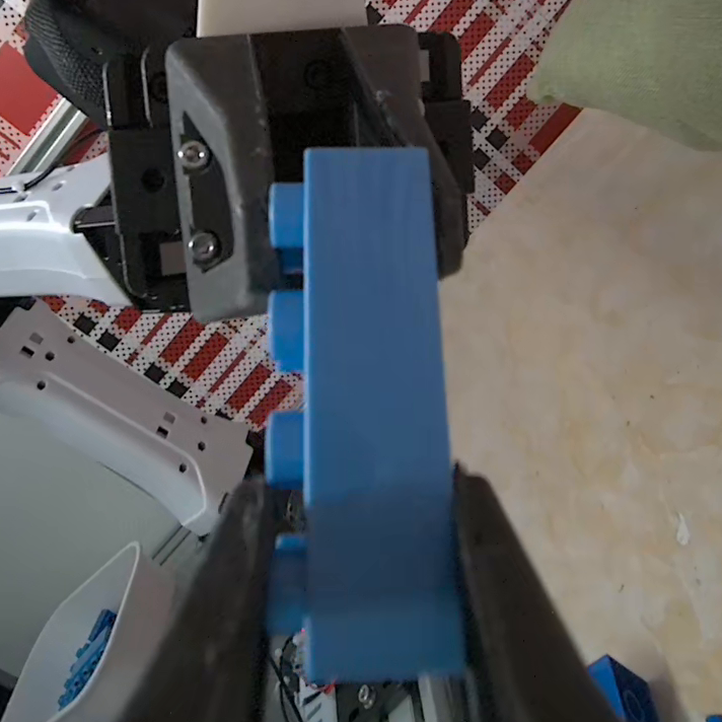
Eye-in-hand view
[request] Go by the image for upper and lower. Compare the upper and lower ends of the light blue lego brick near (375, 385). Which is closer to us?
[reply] the lower end
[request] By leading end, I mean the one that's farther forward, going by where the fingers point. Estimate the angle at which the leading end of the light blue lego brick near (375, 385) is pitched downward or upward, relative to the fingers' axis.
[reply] 37° upward
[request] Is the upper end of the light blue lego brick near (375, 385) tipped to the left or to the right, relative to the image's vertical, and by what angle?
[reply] 2° to the left
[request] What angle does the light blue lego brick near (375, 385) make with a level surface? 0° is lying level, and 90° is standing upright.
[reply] 28°
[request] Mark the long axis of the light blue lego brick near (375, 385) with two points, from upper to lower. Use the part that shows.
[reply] (367, 147) and (386, 679)
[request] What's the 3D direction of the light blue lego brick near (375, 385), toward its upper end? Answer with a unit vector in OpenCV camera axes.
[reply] x=-0.03, y=-0.98, z=0.17
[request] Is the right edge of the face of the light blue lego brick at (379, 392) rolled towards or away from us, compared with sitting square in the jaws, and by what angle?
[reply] 3° away from us
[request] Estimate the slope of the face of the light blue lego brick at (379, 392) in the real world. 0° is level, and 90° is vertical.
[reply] 62°
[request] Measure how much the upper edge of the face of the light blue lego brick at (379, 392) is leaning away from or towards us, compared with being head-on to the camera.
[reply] 8° away from us
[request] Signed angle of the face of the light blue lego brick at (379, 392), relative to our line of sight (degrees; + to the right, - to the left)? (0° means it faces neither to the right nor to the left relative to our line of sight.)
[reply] 5
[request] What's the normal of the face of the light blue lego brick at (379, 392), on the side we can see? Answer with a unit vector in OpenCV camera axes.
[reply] x=0.06, y=-0.17, z=-0.98
